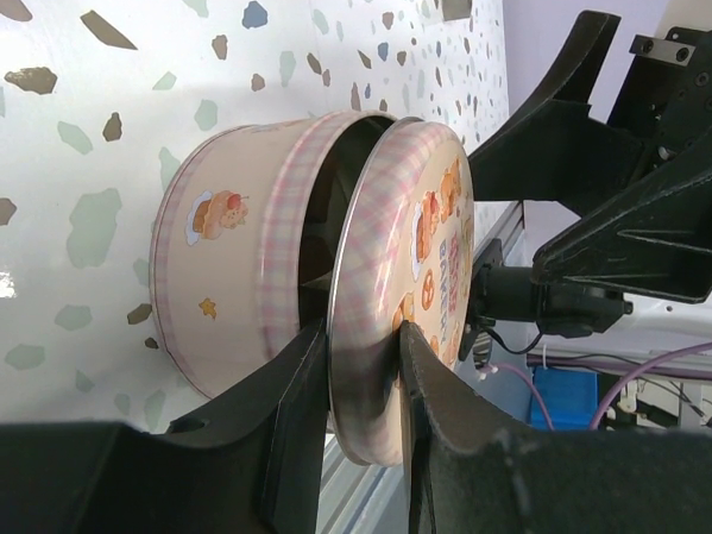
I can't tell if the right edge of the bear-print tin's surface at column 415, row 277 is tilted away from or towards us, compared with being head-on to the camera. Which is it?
away from us
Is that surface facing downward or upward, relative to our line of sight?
downward
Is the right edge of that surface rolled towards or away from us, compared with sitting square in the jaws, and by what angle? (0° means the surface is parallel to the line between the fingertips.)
64 degrees away from us
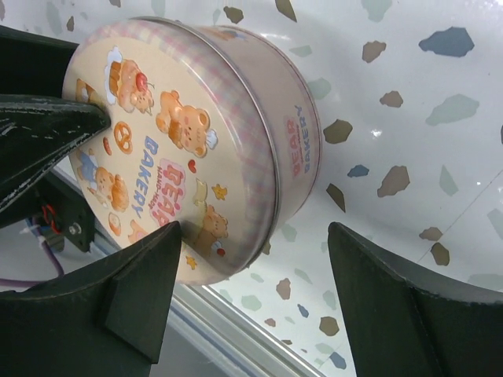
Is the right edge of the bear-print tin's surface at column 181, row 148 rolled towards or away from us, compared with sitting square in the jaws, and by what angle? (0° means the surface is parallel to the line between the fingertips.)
30 degrees towards us
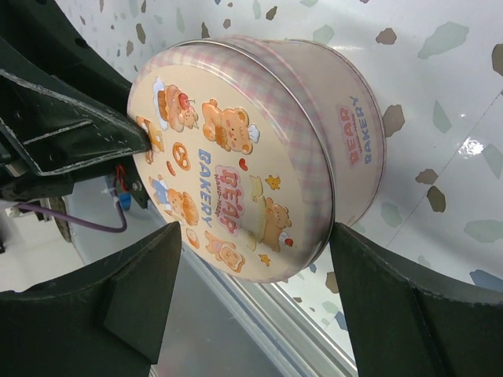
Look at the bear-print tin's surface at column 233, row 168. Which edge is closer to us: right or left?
the right edge
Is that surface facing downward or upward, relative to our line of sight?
downward
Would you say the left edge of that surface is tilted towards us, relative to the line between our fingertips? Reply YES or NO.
NO
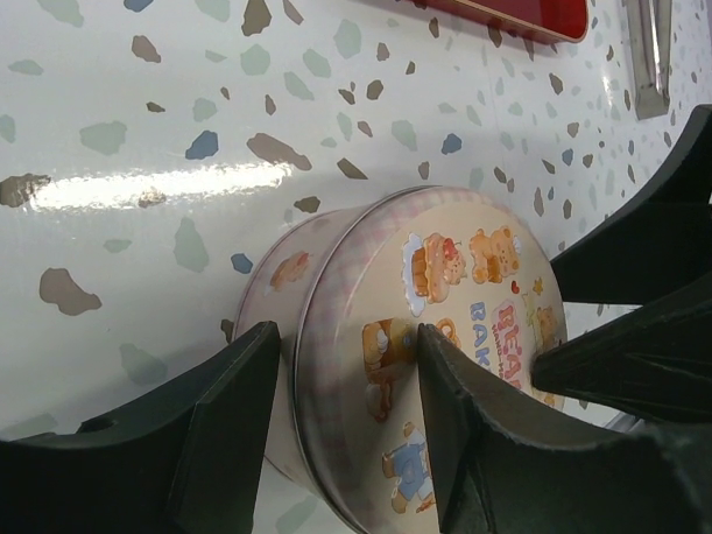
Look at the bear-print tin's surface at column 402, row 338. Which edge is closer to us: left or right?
the left edge
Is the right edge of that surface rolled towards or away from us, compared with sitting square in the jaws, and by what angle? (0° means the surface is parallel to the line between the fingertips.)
36 degrees away from us
